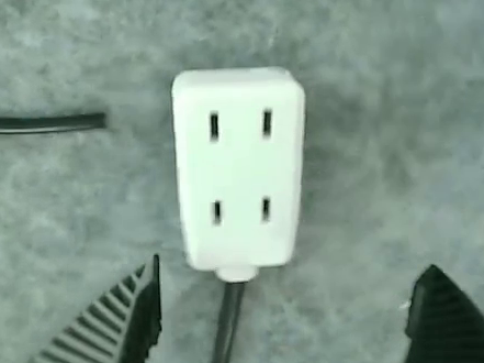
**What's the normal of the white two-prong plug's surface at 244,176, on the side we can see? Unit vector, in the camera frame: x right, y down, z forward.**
(0.12, 0.37, -0.92)

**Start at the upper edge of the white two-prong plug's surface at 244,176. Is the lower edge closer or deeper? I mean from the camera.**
Deeper.

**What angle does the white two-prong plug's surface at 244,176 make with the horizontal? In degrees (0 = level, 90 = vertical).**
8°.

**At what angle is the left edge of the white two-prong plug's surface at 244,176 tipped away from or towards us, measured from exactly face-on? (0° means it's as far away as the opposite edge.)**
7° towards.

